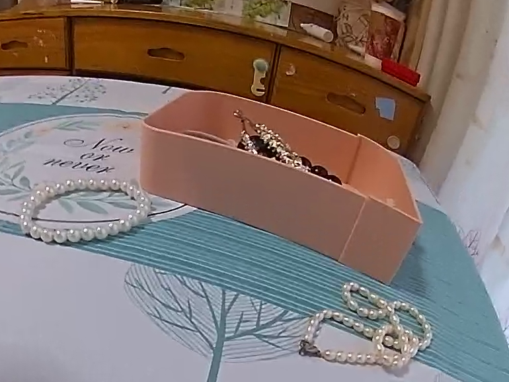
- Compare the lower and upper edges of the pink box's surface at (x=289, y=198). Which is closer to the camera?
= upper
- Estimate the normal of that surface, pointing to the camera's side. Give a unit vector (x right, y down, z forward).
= x=-0.21, y=0.41, z=-0.89
